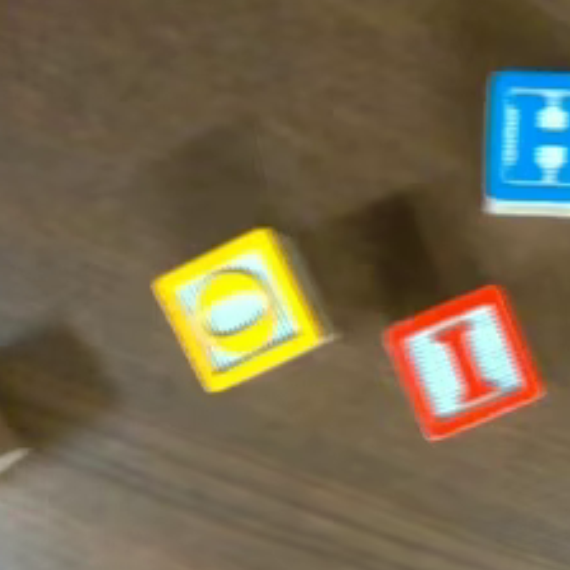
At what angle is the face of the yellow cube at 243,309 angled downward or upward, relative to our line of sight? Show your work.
Normal (right, down, forward): [-0.20, -0.02, -0.98]
Result: 0°
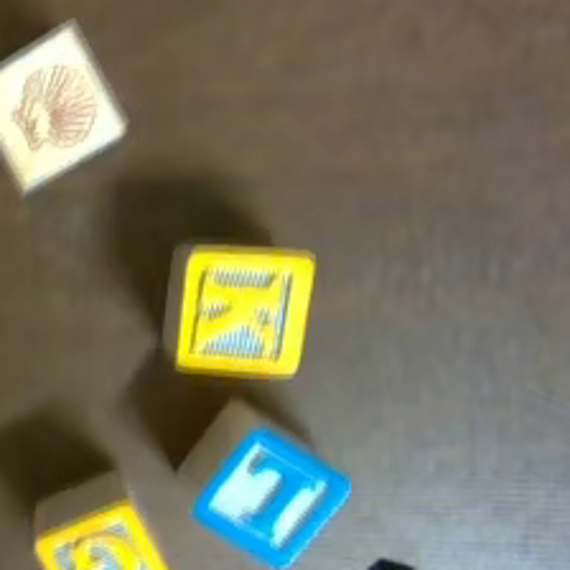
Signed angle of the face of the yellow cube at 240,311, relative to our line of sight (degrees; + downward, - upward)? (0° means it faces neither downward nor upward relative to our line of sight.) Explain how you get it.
Normal (right, down, forward): [0.22, 0.17, -0.96]
Result: 12
